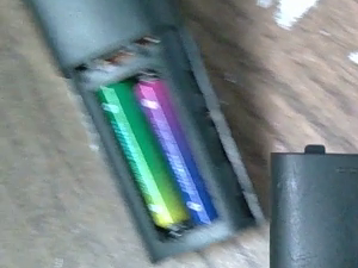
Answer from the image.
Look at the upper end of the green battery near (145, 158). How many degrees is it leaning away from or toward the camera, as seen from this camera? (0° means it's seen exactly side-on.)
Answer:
3° away from the camera
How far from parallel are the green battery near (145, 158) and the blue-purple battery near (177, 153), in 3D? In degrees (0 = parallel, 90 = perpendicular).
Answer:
1°
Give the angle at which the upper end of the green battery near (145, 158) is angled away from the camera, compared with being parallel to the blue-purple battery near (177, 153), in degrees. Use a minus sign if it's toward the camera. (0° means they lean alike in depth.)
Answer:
-1
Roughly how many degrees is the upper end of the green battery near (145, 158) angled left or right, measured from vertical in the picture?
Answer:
24° left
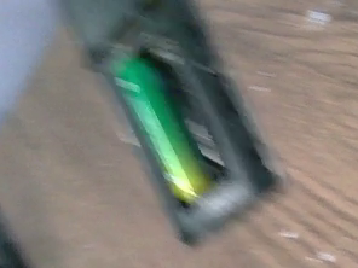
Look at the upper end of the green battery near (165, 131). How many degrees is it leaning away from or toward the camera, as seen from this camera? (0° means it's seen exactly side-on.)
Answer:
25° away from the camera
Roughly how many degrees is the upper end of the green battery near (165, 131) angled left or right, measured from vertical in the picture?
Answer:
26° left
